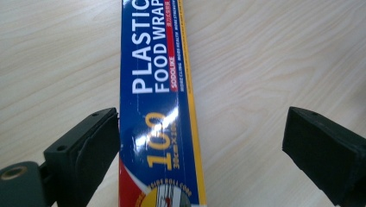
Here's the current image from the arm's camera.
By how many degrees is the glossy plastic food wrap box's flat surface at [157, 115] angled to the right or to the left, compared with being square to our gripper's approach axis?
right by 9 deg
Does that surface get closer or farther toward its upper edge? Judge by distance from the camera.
farther
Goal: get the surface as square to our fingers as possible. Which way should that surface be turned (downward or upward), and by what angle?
turn it down by 37 deg
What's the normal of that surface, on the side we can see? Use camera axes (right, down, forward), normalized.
[0.13, -0.33, -0.93]
